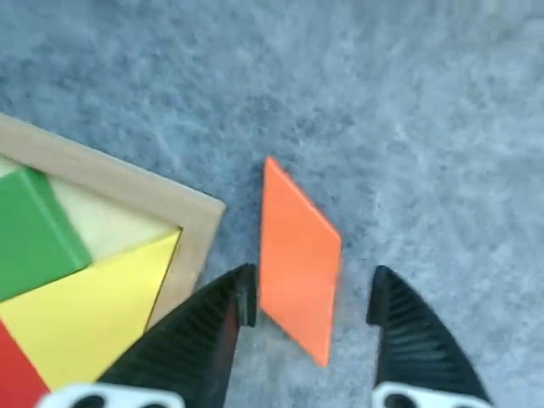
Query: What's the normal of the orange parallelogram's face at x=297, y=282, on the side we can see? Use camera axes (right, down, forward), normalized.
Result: x=-0.03, y=0.35, z=-0.94
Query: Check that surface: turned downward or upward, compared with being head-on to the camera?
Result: Down
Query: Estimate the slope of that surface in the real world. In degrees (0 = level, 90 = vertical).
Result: 4 degrees
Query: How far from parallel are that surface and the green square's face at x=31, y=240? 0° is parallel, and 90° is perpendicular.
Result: 5 degrees
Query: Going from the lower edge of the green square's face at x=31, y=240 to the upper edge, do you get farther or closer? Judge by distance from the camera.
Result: Closer
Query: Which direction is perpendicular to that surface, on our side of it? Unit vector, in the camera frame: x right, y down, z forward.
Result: x=-0.05, y=0.27, z=-0.96
